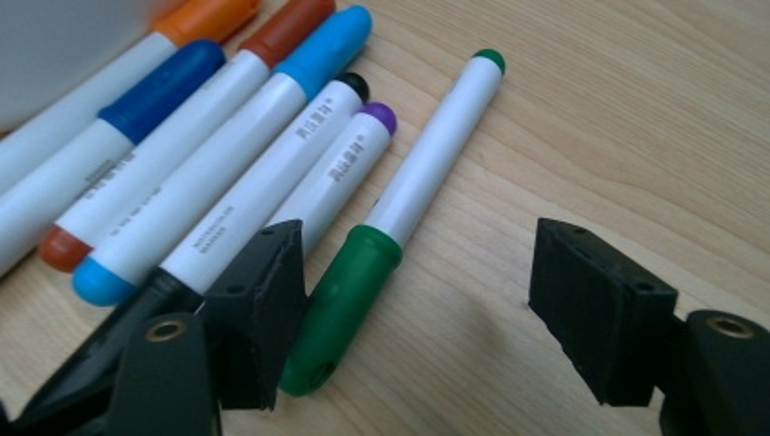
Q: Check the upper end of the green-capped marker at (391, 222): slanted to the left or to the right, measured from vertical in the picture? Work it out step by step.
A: Ends: upper (495, 51); lower (287, 393)
Result: To the right
